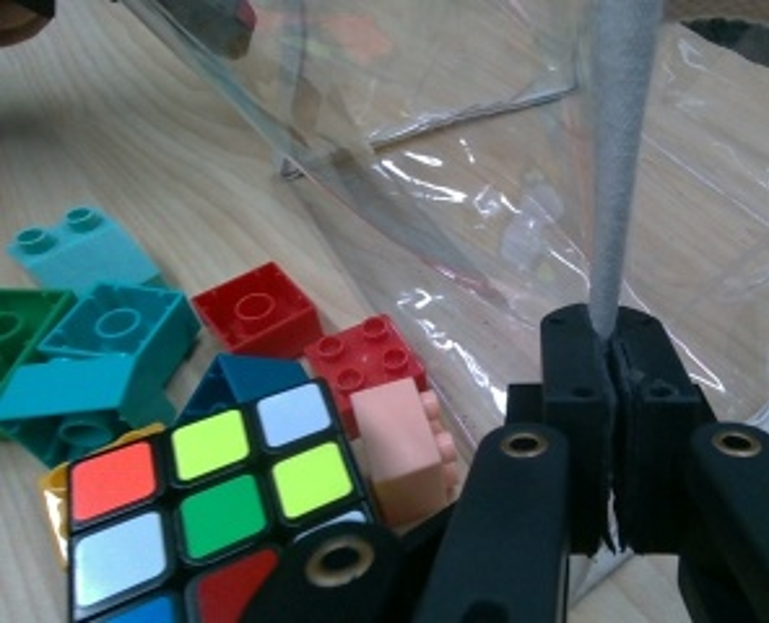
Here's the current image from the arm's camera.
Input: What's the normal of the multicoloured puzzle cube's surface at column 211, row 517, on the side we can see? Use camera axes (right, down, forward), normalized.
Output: (-0.08, -0.72, -0.69)
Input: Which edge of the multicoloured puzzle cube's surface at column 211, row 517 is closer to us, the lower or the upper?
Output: The lower edge
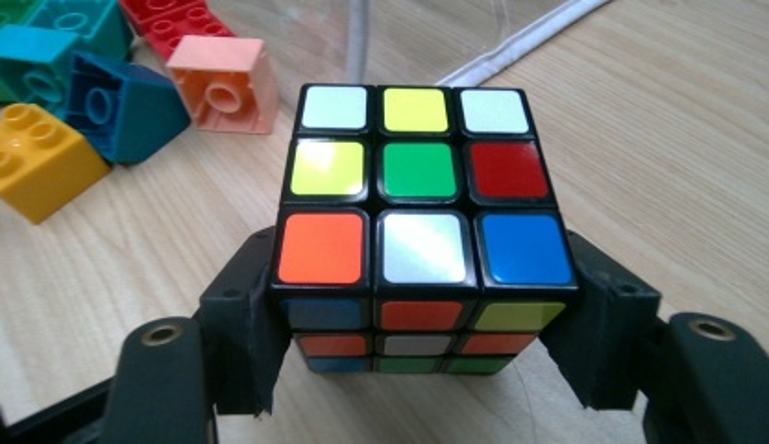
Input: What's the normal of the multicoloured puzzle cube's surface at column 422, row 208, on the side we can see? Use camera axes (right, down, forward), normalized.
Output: (0.03, -0.52, -0.86)
